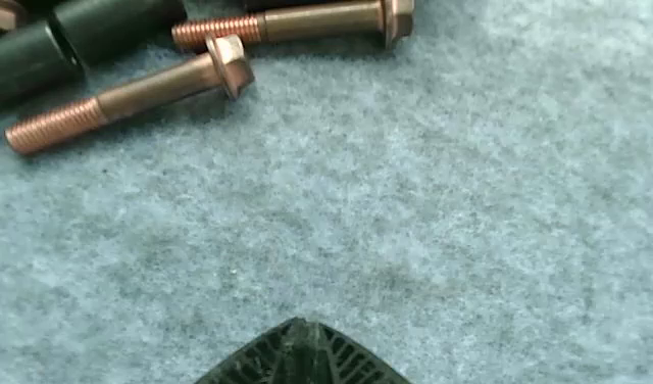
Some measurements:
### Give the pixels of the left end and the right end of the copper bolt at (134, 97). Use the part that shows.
(9, 145) and (246, 56)

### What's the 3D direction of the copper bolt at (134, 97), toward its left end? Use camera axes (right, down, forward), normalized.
(-0.94, 0.35, -0.02)

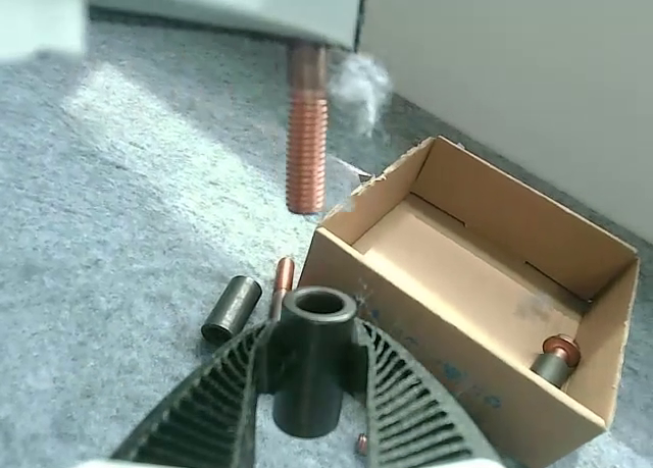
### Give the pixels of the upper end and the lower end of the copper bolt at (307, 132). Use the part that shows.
(309, 43) and (305, 213)

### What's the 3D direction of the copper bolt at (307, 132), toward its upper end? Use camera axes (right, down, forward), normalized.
(0.03, -1.00, -0.07)

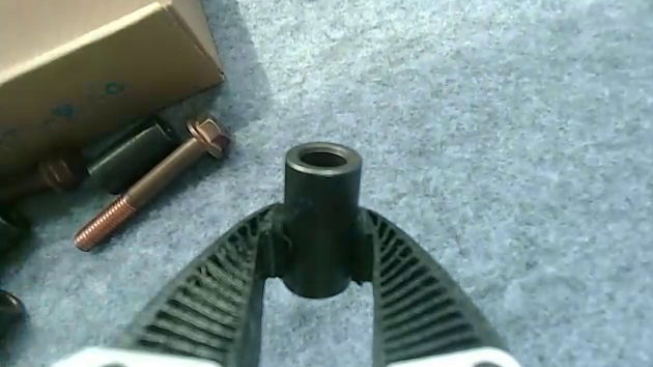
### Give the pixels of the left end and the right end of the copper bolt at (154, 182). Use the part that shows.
(78, 248) and (221, 124)

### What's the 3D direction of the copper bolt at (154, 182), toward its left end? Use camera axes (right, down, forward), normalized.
(-0.75, 0.65, 0.10)

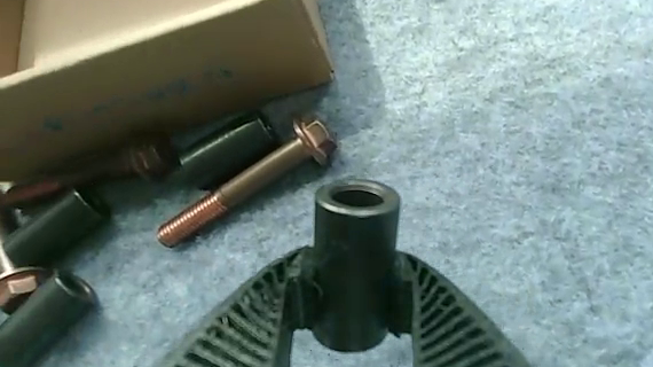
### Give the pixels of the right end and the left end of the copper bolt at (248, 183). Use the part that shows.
(328, 131) and (159, 241)

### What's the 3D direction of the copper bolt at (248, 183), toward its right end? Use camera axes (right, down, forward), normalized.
(0.83, -0.54, -0.15)

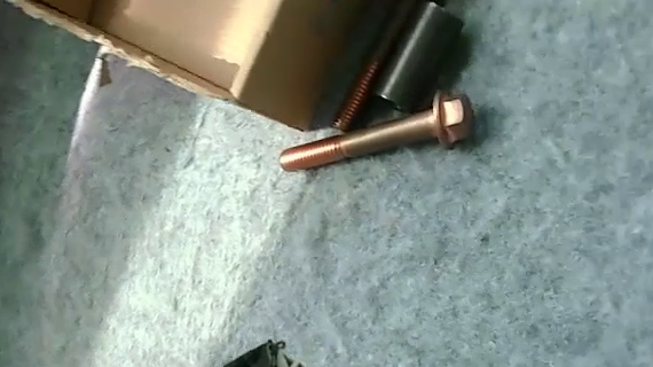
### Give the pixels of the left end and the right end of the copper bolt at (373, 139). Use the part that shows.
(280, 164) and (473, 113)

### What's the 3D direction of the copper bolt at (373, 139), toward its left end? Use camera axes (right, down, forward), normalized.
(-0.84, 0.18, 0.51)

